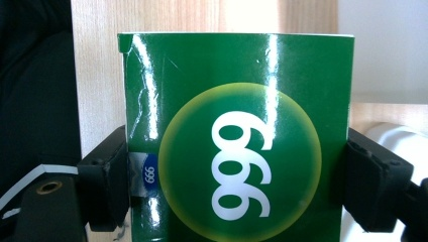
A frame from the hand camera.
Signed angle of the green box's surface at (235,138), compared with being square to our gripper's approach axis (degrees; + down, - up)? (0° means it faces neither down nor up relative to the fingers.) -10
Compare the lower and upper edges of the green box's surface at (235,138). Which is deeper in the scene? Lower.
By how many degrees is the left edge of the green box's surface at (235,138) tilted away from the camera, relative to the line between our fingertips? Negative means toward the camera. -1
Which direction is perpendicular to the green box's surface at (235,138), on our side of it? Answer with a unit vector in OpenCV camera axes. [0.02, 0.14, -0.99]
